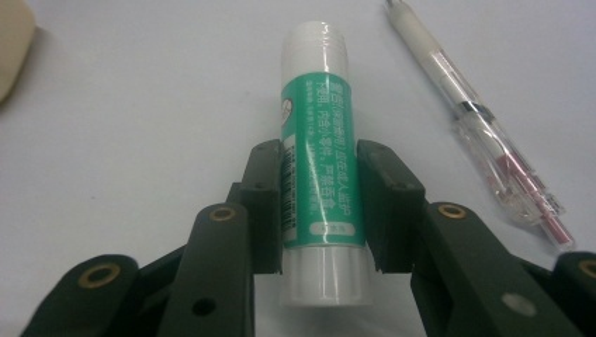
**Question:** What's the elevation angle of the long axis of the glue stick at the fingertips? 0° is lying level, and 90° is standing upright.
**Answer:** 7°

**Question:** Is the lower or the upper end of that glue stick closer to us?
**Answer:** The lower end

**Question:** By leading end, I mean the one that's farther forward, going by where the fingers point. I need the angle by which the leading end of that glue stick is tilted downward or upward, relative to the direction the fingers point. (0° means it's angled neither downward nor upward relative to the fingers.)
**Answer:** 53° upward

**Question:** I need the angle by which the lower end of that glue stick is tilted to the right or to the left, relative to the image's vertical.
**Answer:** 1° to the right

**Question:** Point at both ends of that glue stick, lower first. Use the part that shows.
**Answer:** <322, 305> and <318, 21>

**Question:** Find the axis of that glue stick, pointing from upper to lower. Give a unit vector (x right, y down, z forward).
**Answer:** x=-0.01, y=0.94, z=-0.35

